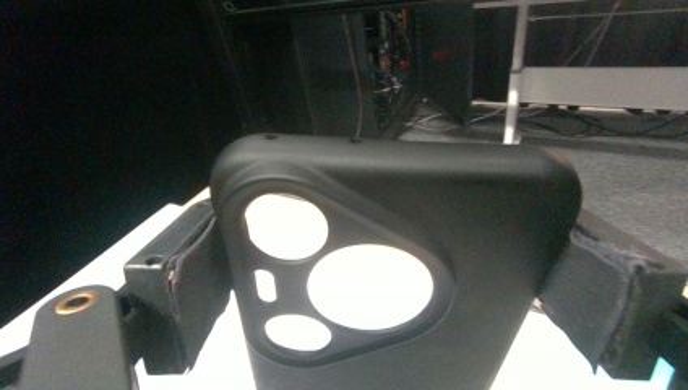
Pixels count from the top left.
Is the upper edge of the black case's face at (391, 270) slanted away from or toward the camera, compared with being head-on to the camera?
toward the camera
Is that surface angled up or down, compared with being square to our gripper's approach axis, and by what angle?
down by 7°
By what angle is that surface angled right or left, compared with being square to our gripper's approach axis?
left by 2°
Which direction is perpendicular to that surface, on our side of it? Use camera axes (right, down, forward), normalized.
[-0.03, 0.42, -0.91]
